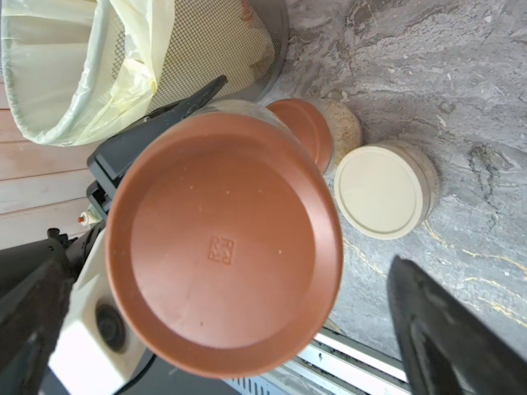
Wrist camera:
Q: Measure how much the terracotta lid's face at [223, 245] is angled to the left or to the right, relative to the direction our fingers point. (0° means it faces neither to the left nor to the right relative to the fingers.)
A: to the left by 2°
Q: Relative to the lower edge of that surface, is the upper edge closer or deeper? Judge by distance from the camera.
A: closer
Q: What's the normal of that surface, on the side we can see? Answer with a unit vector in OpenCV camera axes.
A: [0.06, 0.31, -0.95]
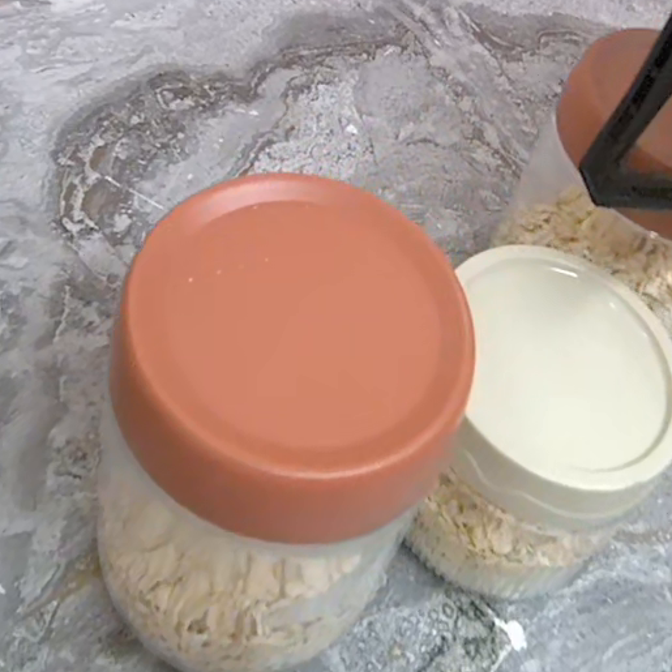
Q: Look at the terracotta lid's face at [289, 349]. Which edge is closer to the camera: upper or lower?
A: the lower edge
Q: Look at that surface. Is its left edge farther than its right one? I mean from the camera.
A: no
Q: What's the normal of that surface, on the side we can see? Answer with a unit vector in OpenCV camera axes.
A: [0.19, -0.55, -0.82]
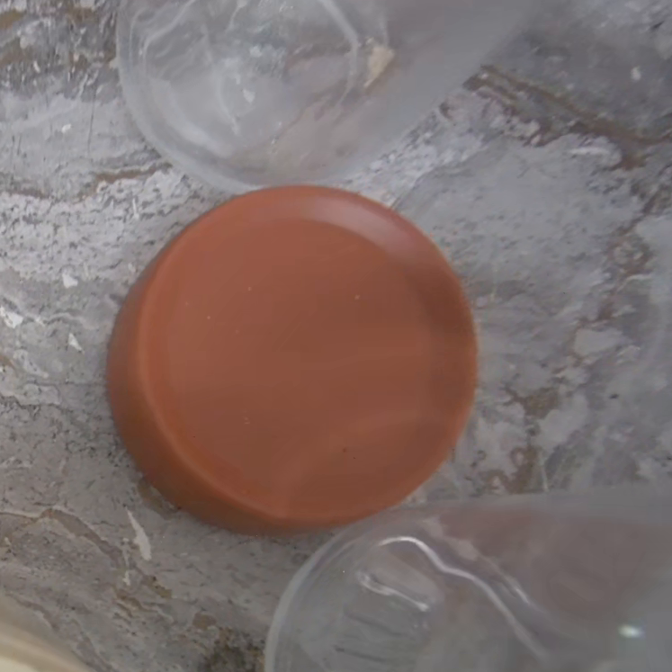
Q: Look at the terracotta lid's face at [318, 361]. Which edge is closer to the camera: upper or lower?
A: the lower edge
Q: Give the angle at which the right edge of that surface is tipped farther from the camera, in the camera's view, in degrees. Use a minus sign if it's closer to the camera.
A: 27
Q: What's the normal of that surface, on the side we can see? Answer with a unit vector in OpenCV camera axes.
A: [0.46, -0.25, -0.85]
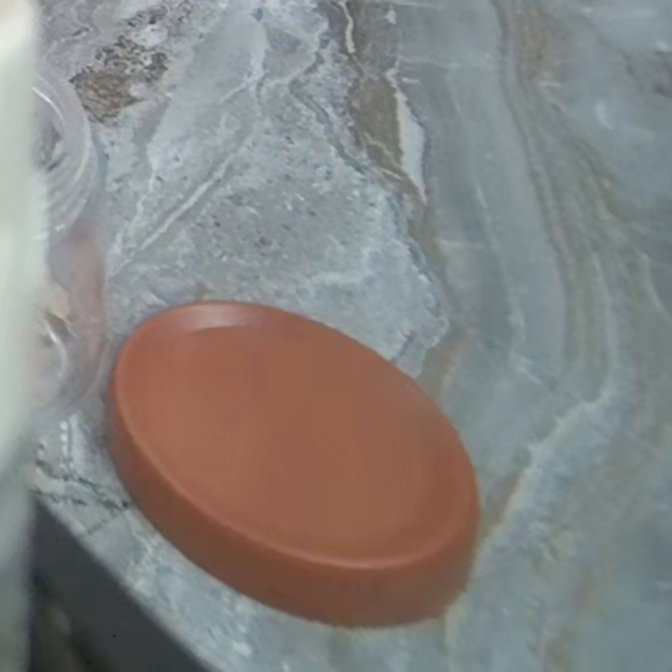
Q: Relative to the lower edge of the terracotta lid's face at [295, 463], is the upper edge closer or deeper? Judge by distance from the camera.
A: deeper
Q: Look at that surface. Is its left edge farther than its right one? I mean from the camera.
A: no
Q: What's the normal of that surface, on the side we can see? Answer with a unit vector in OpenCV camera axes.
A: [0.12, -0.62, -0.78]
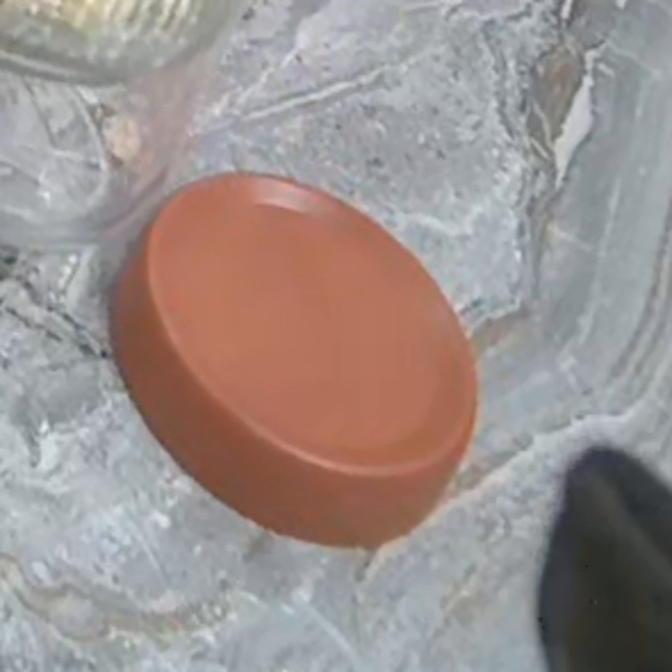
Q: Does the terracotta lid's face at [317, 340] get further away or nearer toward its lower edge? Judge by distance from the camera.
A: nearer
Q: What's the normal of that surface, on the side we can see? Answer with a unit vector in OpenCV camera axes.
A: [0.39, -0.59, -0.71]
